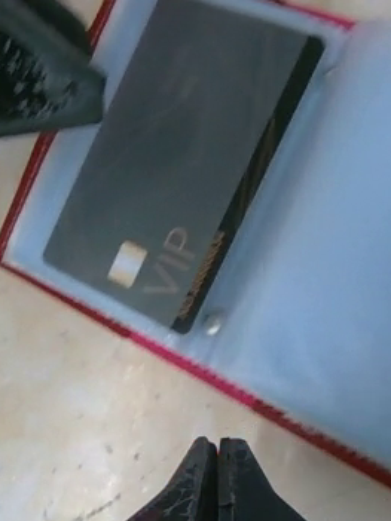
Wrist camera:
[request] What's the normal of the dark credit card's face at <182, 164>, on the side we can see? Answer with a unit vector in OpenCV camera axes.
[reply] x=-0.41, y=-0.22, z=-0.88
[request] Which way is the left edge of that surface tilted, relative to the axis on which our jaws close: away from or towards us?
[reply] Away from us
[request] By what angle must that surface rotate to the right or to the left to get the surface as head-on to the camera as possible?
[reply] Turn it to the right by 27°
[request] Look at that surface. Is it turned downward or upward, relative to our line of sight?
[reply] Upward
